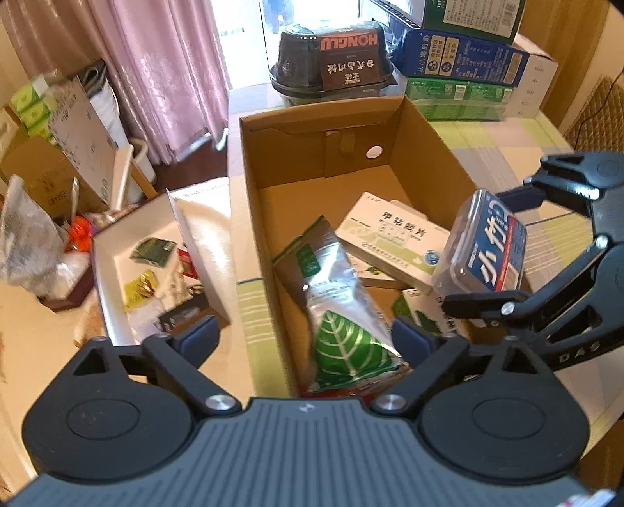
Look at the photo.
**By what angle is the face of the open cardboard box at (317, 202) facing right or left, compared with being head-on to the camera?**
right by 1°

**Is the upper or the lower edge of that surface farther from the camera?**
the upper edge

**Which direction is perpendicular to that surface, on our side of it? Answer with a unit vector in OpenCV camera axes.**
x=-0.01, y=-0.45, z=-0.89

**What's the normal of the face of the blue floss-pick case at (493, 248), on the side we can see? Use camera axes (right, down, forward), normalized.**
x=0.22, y=-0.38, z=-0.90

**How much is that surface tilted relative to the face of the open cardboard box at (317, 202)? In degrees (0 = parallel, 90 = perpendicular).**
14°

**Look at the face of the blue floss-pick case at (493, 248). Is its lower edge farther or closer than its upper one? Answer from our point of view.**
closer

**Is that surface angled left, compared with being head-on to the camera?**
no

